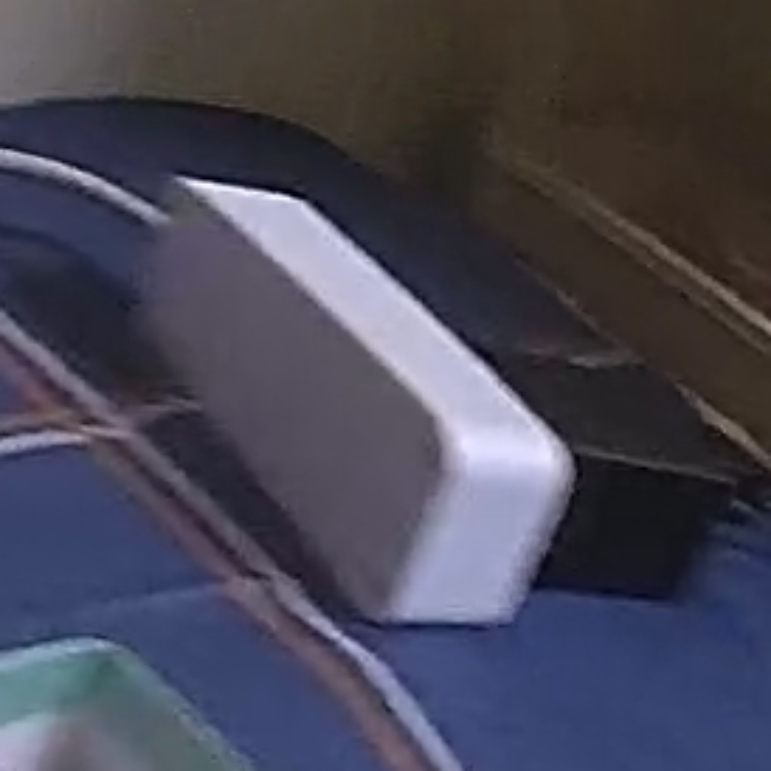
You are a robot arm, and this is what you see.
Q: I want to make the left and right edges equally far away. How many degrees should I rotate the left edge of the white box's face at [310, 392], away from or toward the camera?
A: Turn it 55° toward the camera
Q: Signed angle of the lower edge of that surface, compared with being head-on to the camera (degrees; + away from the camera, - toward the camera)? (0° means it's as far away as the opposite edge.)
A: -5
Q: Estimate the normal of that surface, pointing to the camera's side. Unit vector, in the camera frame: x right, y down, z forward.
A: (-0.80, -0.06, -0.60)
